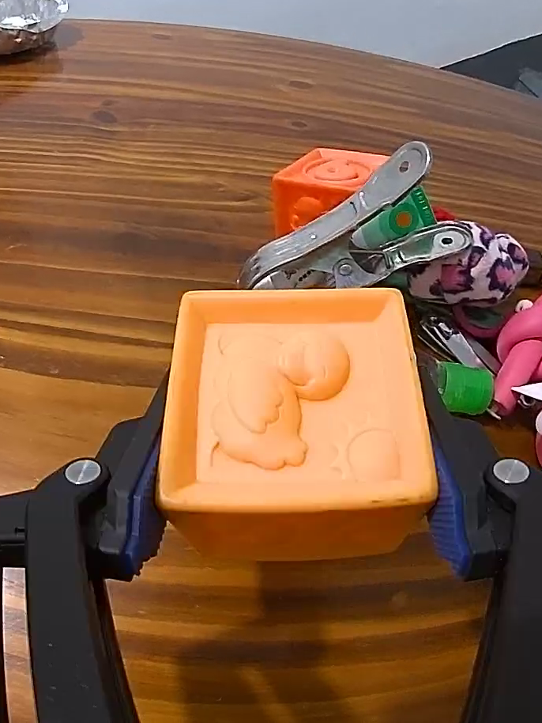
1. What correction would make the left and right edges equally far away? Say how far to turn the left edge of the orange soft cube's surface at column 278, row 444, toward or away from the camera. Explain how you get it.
Normal (right, down, forward): [0.00, -0.56, -0.83]
Result: turn it 1 deg away from the camera
